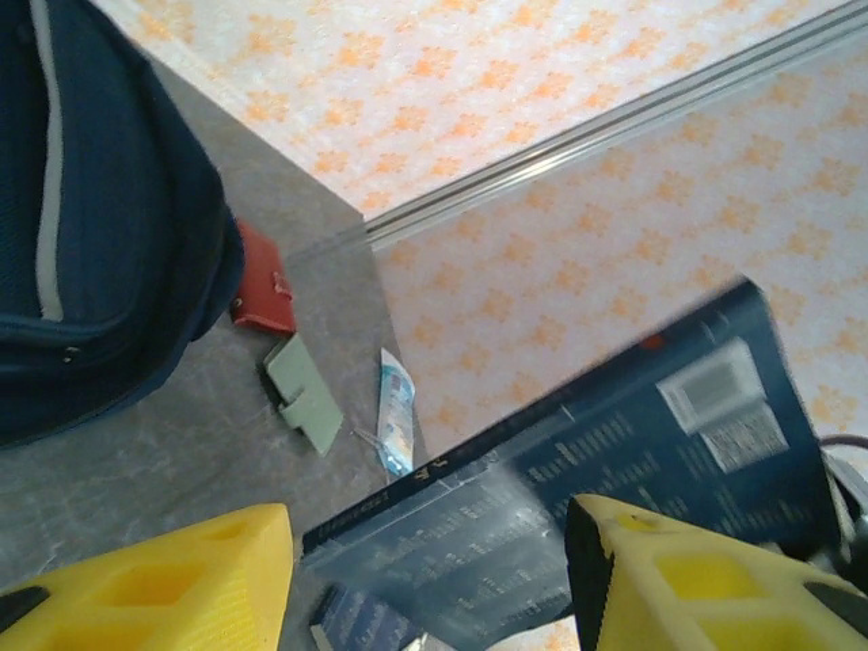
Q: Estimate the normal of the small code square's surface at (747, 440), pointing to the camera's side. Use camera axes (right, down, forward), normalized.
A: [0.11, 0.55, -0.83]
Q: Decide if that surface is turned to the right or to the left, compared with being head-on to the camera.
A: Right.
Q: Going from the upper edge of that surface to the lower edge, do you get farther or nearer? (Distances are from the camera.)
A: Farther.
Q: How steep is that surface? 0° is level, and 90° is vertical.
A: 82 degrees.
